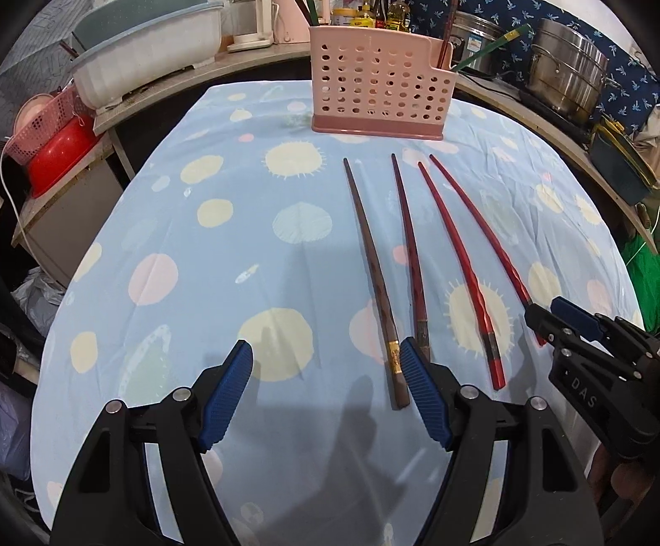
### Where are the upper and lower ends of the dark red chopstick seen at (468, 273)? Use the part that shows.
(419, 162) and (499, 389)

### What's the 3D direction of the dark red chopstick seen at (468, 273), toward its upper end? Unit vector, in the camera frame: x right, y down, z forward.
x=-0.04, y=-0.83, z=0.55

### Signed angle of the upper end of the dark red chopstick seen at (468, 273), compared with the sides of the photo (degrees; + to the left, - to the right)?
19

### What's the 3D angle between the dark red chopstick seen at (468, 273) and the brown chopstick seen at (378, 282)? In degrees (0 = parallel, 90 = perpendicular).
4 degrees

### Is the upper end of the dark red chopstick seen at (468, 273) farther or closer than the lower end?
farther

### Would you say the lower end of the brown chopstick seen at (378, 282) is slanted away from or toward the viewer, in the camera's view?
toward

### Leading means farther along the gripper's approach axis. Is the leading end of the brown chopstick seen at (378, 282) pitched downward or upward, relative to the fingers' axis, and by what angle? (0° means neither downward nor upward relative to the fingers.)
up by 40 degrees

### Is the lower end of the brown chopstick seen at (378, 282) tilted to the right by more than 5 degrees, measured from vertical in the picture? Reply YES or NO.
YES

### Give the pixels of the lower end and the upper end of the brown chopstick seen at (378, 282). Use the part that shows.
(403, 408) and (344, 158)

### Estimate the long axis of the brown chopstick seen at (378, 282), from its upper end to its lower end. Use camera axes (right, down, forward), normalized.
x=0.10, y=0.82, z=-0.56

